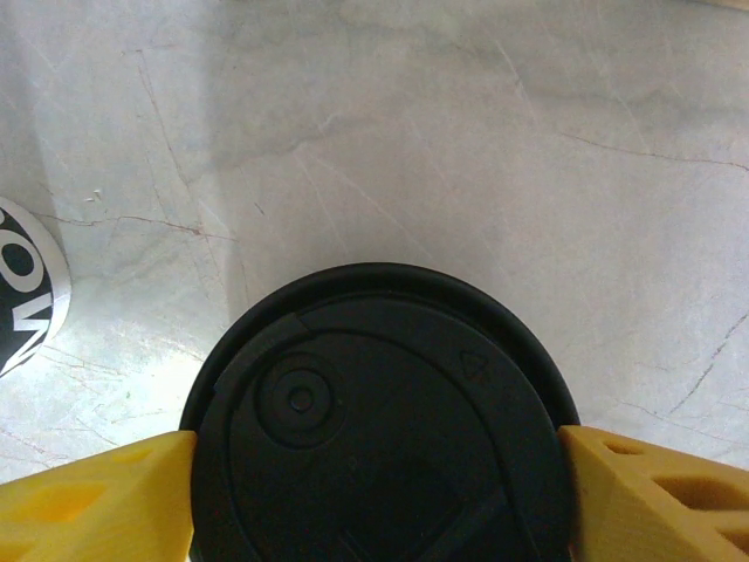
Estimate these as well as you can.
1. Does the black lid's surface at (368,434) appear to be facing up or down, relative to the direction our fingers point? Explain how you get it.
Normal (right, down, forward): [-0.07, -0.17, -0.98]
Fingers: [-0.01, -0.44, 0.90]
Result: Up
